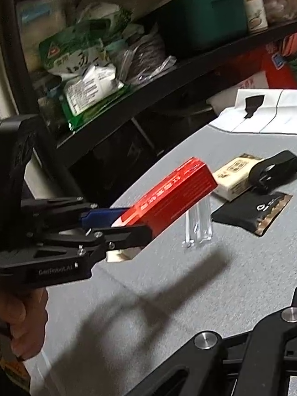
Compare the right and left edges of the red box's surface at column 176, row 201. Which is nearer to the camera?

the left edge

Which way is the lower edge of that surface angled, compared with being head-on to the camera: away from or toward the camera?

away

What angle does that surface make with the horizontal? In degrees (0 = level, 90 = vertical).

83 deg

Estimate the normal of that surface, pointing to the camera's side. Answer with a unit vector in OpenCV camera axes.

x=0.18, y=0.26, z=-0.95

